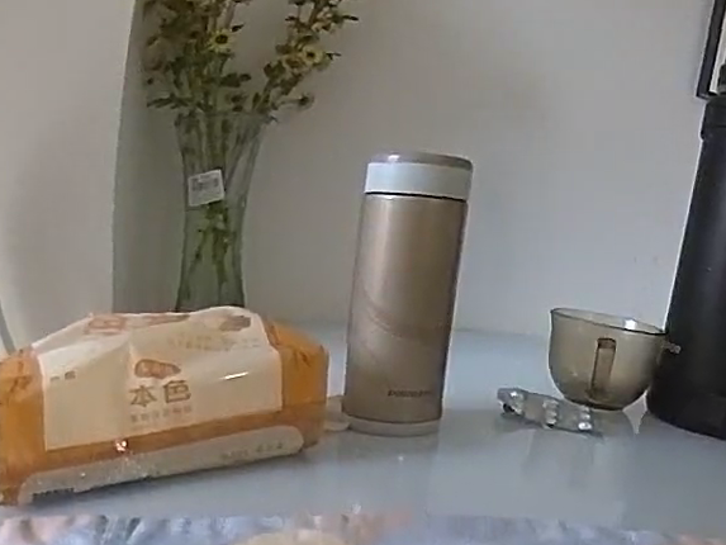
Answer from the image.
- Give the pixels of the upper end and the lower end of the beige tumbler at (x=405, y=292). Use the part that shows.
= (x=424, y=152) and (x=389, y=434)
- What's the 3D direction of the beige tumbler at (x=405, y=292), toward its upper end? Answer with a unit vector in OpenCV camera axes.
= x=0.08, y=-0.99, z=-0.07
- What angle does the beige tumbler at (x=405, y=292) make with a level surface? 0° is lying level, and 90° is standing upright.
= 90°.
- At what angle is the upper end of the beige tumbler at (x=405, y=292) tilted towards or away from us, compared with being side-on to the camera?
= 6° towards us.
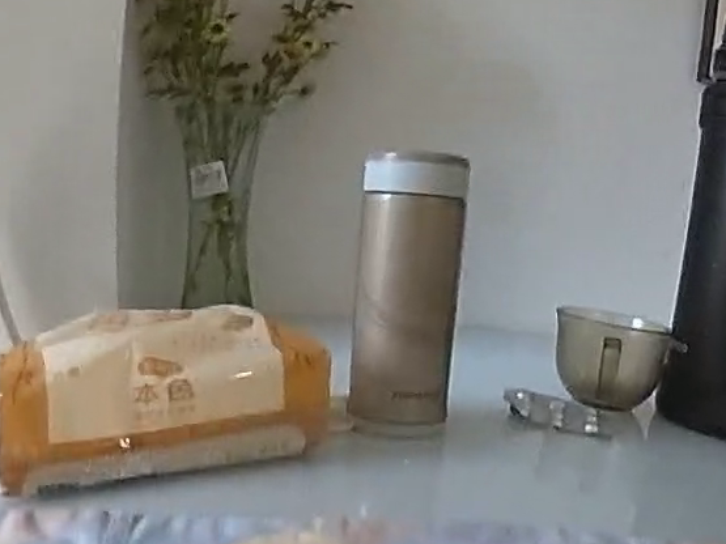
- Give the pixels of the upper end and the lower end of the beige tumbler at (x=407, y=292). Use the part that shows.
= (x=414, y=152) and (x=401, y=435)
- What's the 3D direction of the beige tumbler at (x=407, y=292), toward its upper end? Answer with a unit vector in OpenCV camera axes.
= x=0.02, y=-1.00, z=-0.08
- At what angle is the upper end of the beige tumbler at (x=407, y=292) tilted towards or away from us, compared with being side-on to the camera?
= 6° towards us.
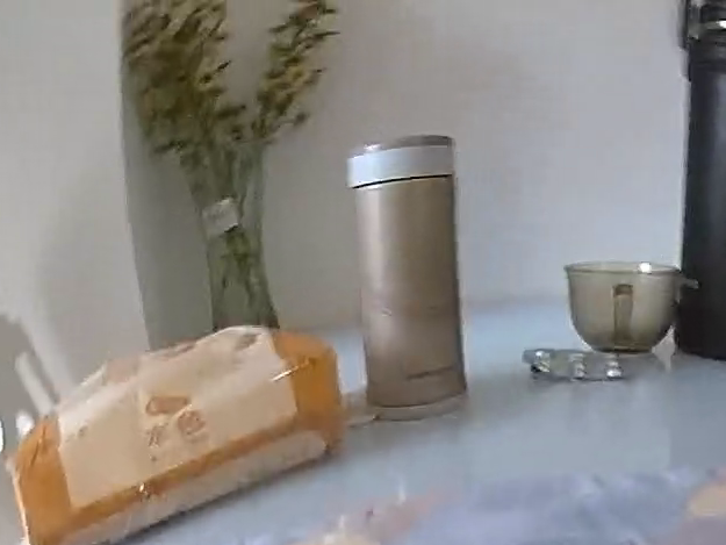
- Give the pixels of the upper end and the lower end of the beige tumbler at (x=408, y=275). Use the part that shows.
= (x=404, y=137) and (x=418, y=417)
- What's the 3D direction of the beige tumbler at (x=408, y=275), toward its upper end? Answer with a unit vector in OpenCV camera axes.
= x=-0.11, y=-0.99, z=-0.07
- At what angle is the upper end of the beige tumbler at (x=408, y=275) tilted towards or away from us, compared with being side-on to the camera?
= 5° towards us.
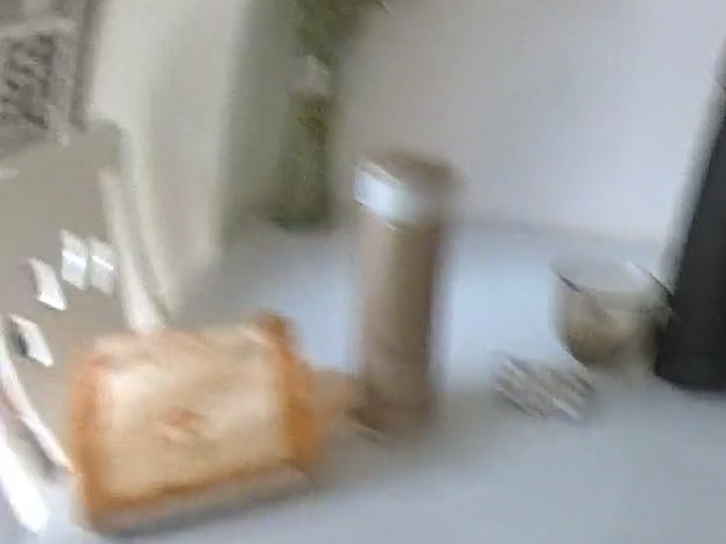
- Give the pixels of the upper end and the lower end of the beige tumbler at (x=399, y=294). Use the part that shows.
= (x=414, y=154) and (x=397, y=435)
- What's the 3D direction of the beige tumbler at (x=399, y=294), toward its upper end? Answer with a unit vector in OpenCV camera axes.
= x=0.02, y=-0.93, z=-0.36
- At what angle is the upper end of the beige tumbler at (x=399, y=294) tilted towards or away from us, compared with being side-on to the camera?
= 24° towards us.
